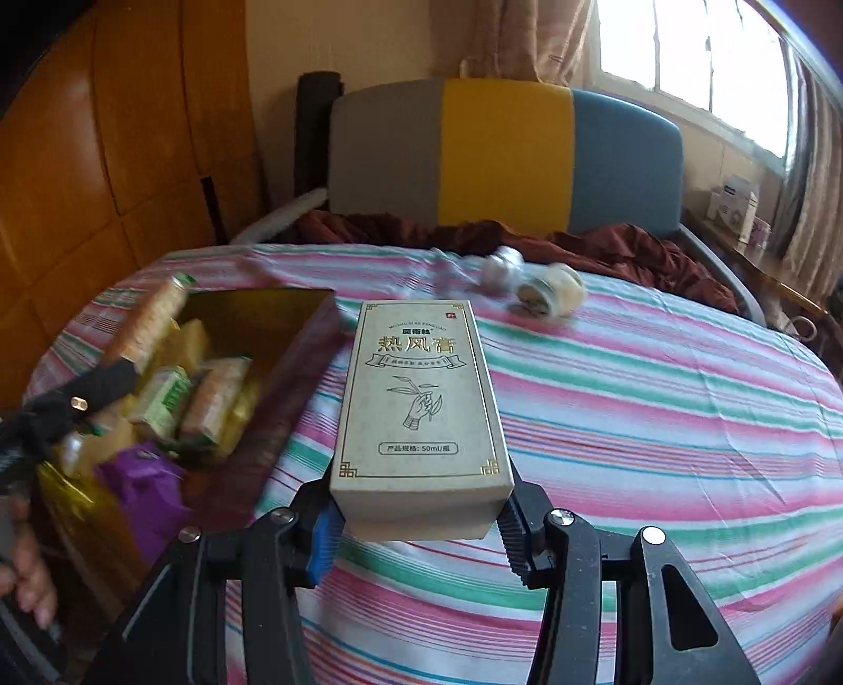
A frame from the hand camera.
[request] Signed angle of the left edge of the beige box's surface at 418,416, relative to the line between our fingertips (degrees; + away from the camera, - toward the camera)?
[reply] 0
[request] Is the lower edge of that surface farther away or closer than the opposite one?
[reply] closer
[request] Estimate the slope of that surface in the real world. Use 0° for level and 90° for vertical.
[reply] 1 deg
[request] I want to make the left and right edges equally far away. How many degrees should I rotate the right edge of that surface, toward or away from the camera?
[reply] 0 deg
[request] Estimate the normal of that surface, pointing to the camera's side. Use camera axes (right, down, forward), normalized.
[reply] x=0.01, y=-0.77, z=-0.64
